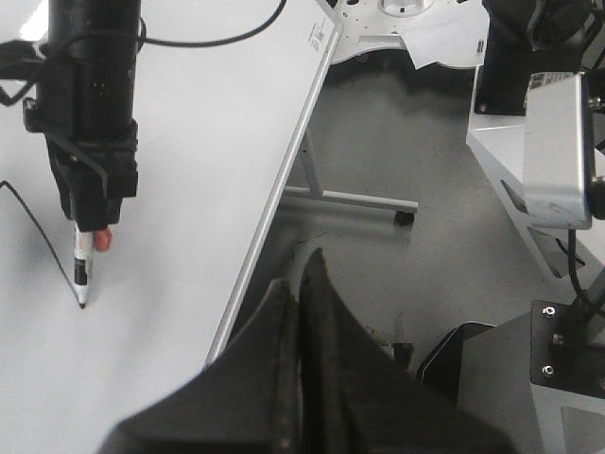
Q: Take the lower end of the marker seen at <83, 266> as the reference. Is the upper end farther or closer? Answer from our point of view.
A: Closer.
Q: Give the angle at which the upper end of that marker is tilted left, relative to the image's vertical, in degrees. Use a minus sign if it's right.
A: -3
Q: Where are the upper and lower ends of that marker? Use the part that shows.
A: <85, 224> and <81, 308>
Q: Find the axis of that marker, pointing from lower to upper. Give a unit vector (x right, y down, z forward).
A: x=0.27, y=-0.81, z=-0.53
